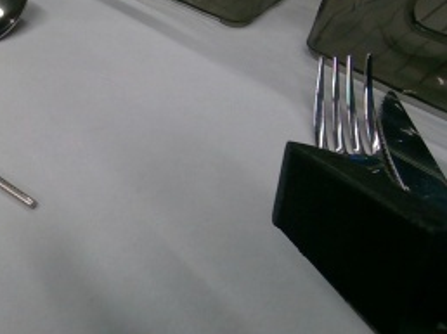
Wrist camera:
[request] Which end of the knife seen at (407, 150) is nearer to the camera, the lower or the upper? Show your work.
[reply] Ends: upper (380, 95); lower (439, 211)
Axis, lower to upper (right, down, forward): [-0.06, -0.81, 0.58]
Result: The lower end.
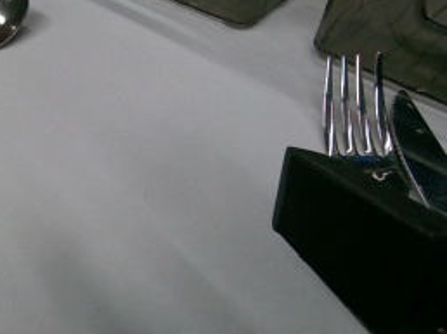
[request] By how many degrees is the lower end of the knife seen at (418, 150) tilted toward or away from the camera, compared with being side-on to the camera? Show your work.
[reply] Ends: lower (443, 213); upper (396, 91)
Axis, upper to lower (right, down, forward): [-0.05, 0.79, -0.61]
Result: Toward the camera by 39 deg.
